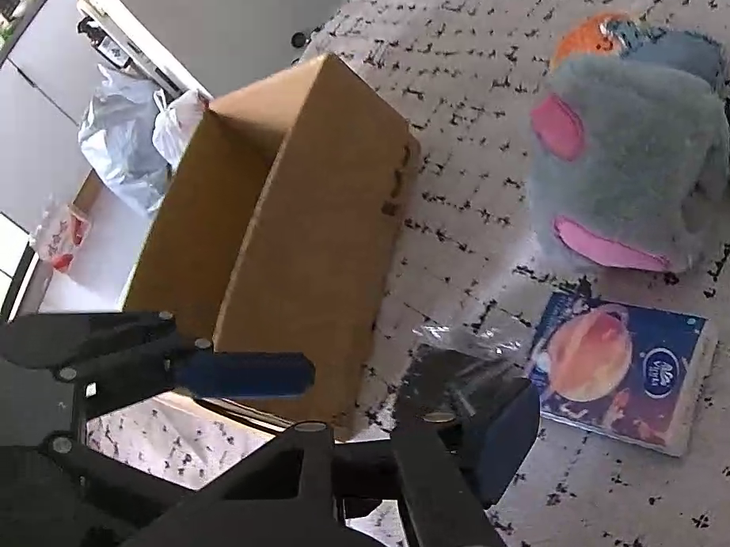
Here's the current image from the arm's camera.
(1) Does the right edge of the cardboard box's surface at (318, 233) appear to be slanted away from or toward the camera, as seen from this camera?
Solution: Away.
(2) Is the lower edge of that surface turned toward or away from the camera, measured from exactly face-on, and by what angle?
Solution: Toward by 6 degrees.
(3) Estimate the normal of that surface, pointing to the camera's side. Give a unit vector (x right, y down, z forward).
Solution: x=0.68, y=-0.05, z=-0.73
